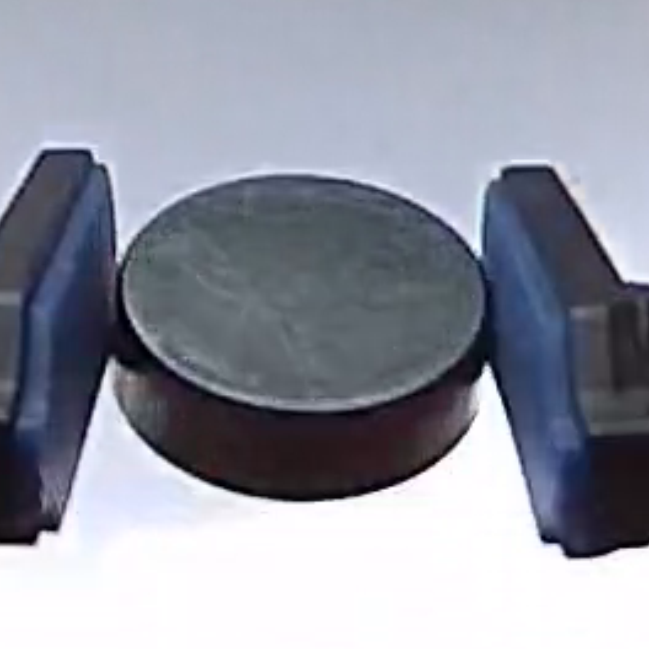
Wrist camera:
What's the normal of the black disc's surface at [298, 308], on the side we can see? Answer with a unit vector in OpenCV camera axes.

(-0.03, -0.75, -0.67)

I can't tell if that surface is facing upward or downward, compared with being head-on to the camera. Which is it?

up

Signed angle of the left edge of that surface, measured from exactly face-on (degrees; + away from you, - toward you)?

3

